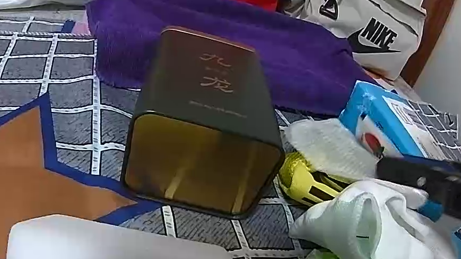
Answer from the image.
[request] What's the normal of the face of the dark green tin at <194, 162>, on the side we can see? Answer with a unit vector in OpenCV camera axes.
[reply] (0.03, 0.62, -0.78)
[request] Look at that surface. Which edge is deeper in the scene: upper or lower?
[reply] lower
